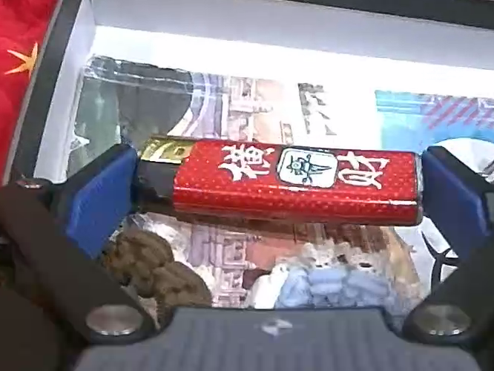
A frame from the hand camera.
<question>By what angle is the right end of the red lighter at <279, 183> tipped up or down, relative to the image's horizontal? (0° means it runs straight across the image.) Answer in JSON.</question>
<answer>{"direction": "down", "degrees": 4}</answer>
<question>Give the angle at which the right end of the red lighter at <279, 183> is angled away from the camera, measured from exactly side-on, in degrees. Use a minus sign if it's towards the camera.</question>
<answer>-4</answer>
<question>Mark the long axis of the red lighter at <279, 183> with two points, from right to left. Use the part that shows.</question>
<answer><422, 190> and <137, 169></answer>
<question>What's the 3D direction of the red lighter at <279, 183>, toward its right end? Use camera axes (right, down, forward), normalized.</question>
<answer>(0.99, 0.08, -0.12)</answer>
